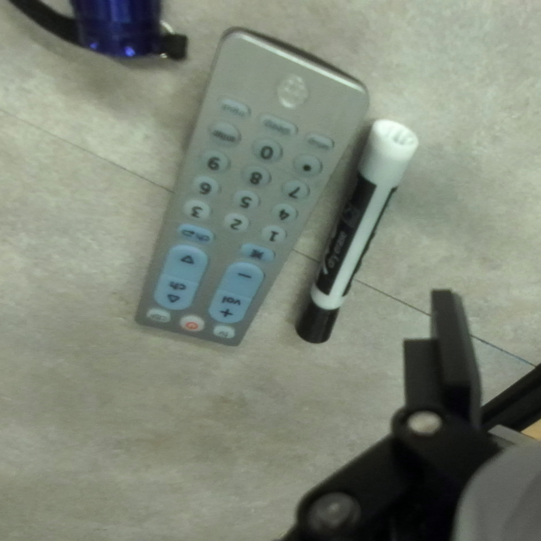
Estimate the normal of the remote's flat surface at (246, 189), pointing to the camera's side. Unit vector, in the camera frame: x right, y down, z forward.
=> (-0.11, 0.72, -0.68)
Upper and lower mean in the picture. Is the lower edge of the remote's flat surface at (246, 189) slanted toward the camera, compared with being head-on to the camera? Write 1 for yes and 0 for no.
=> 0
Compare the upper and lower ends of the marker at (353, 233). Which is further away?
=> lower
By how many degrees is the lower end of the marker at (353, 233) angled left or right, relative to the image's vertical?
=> 23° left
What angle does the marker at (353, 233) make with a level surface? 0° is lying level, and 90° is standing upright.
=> 2°
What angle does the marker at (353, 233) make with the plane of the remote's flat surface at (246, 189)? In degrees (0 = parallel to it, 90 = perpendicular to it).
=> 2°
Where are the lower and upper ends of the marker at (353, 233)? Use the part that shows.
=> (307, 340) and (401, 124)
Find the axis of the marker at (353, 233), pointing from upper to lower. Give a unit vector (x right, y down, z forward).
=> (-0.22, 0.68, 0.70)
